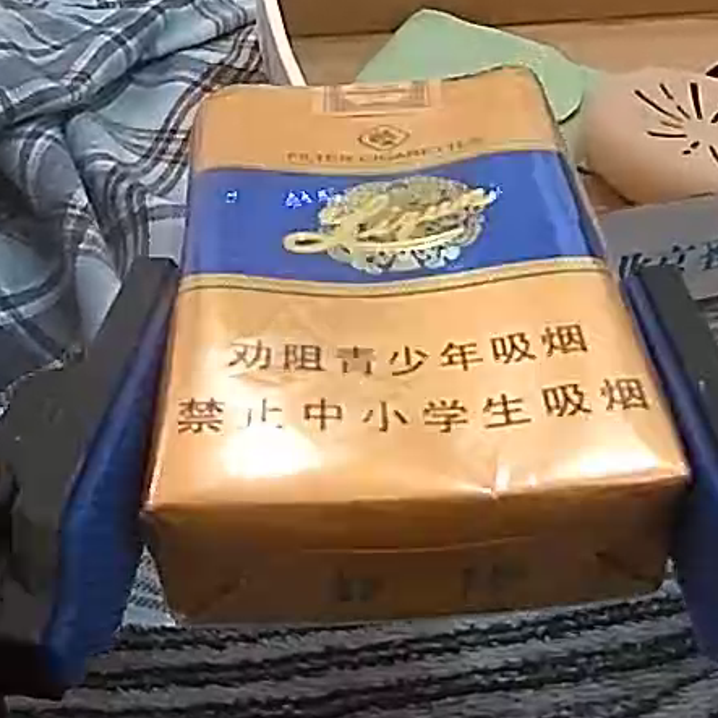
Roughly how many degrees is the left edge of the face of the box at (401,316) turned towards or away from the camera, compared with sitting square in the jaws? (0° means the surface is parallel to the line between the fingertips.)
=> 2 deg away.
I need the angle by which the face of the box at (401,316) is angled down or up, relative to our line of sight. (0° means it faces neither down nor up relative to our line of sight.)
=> 44 deg up.
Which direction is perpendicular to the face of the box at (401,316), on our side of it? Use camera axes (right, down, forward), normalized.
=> x=-0.05, y=-0.67, z=-0.74
